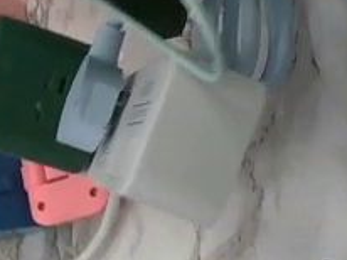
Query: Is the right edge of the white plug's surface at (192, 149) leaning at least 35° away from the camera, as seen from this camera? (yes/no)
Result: No
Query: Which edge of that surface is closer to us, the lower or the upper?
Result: The upper edge
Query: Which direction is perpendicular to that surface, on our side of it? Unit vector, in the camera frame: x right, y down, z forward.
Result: x=0.25, y=0.17, z=-0.95
